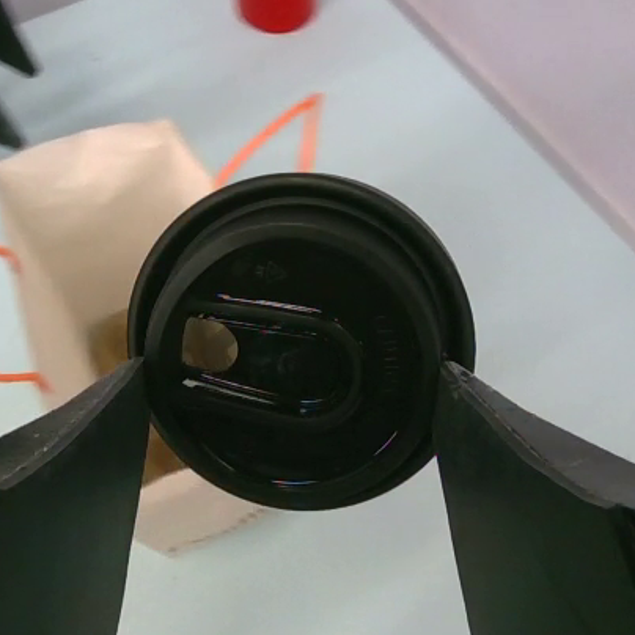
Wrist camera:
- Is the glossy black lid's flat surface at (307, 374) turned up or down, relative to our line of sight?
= down
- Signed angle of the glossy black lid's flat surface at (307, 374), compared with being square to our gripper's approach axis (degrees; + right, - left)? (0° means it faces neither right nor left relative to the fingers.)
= -6
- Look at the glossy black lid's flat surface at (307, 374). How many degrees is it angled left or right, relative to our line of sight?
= 4 deg left
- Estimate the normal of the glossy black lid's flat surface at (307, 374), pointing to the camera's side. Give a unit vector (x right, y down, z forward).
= (-0.05, 0.29, -0.95)
